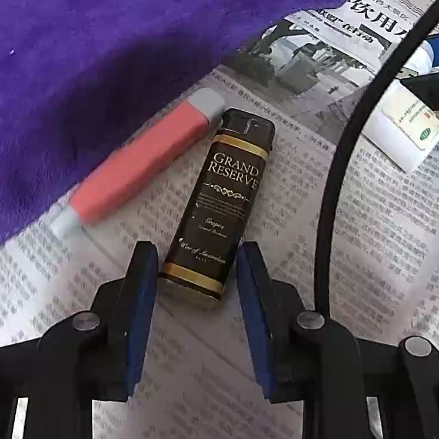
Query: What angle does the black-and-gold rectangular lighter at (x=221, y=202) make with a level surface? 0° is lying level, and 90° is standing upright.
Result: 2 degrees
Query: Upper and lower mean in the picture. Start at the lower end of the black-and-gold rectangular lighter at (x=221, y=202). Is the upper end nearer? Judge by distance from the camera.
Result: no
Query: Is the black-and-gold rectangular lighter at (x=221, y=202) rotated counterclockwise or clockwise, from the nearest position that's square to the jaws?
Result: clockwise
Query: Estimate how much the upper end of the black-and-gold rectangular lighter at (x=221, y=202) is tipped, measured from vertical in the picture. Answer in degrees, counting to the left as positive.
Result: -21
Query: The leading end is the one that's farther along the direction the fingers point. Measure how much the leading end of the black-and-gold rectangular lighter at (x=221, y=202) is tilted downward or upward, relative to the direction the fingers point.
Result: 47 degrees upward
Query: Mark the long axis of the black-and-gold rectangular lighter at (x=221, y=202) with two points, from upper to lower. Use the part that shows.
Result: (x=253, y=114) and (x=186, y=290)
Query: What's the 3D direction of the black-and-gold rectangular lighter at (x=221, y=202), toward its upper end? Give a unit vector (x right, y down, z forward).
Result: [0.33, -0.89, 0.32]
